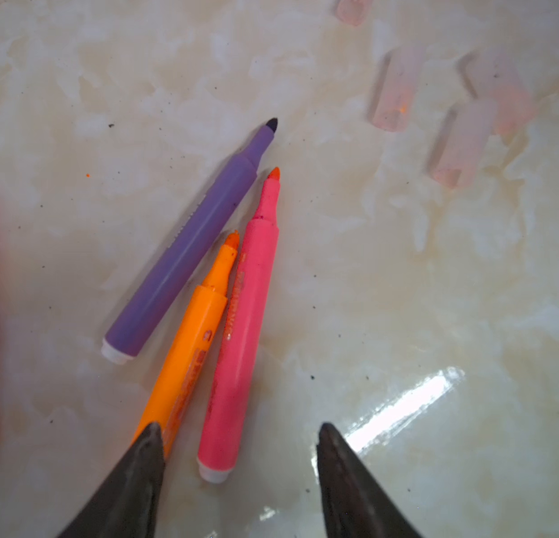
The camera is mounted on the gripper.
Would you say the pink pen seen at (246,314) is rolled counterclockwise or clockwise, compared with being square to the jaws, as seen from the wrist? clockwise
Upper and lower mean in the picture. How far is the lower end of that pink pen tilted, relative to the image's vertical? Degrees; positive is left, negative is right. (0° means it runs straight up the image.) 11
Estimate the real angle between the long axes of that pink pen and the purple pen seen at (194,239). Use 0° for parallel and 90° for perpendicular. 22°
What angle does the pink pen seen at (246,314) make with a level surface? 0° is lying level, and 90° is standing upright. 2°
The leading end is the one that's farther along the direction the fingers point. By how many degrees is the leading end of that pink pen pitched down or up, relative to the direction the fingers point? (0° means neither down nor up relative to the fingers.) up by 52°
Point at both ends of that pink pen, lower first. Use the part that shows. (212,482) and (275,167)
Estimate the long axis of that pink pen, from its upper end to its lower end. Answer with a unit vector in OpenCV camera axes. x=-0.19, y=0.96, z=-0.22
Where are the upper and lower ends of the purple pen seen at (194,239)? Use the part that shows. (275,118) and (111,361)
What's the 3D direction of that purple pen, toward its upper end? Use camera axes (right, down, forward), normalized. x=0.54, y=-0.82, z=0.20
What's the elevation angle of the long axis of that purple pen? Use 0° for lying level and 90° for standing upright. 0°
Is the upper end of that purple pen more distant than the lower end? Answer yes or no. yes
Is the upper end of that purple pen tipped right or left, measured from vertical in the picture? right
